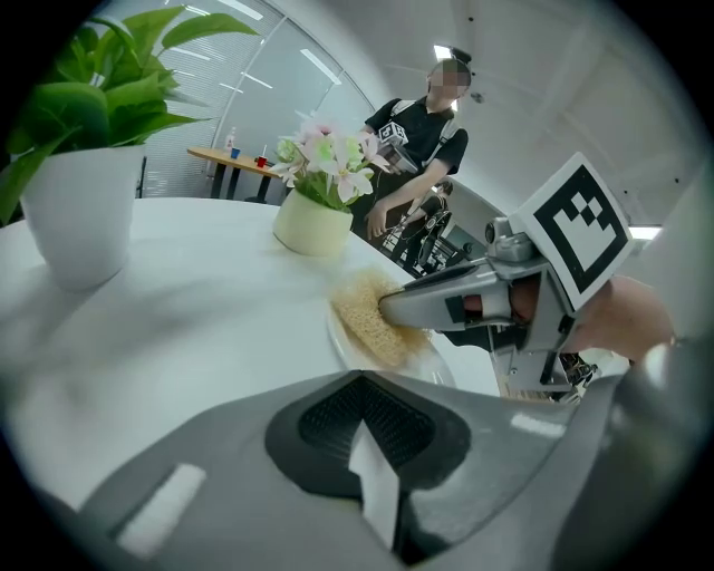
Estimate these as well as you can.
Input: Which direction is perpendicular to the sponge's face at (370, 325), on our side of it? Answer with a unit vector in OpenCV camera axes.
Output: (0.09, -0.13, -0.99)
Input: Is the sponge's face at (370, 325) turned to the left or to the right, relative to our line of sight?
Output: right
